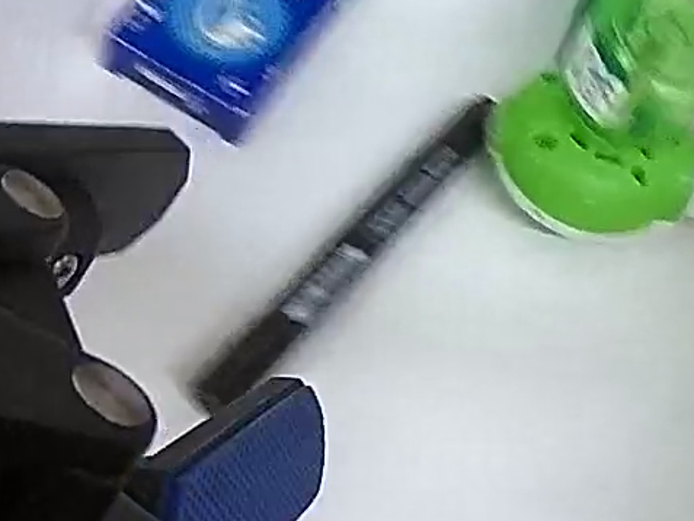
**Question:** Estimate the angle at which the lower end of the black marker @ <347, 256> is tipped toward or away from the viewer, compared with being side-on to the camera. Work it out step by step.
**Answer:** Ends: lower <203, 411>; upper <494, 103>
Axis, upper to lower (right, down, forward): x=-0.63, y=0.65, z=-0.42
Result: 26° toward the viewer

